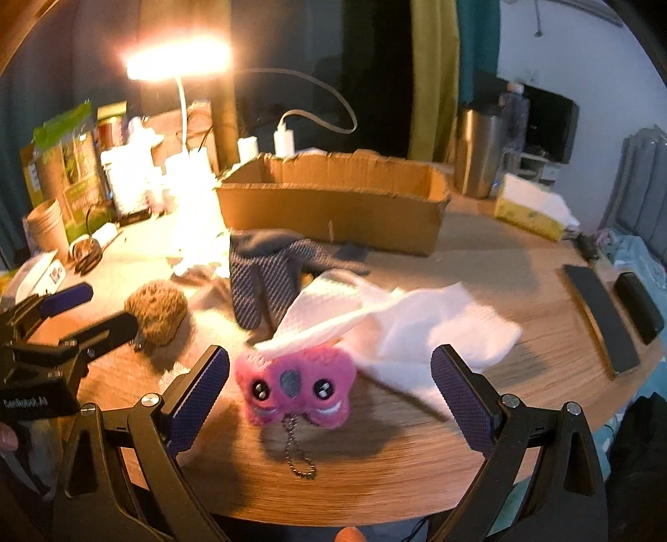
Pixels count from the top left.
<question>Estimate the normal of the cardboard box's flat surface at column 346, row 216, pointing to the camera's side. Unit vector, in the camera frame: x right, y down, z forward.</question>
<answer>[-0.25, 0.74, -0.63]</answer>
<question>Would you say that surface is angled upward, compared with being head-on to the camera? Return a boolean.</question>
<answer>False</answer>
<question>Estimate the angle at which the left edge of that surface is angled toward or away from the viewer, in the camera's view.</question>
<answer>Away from the viewer by 15 degrees</answer>
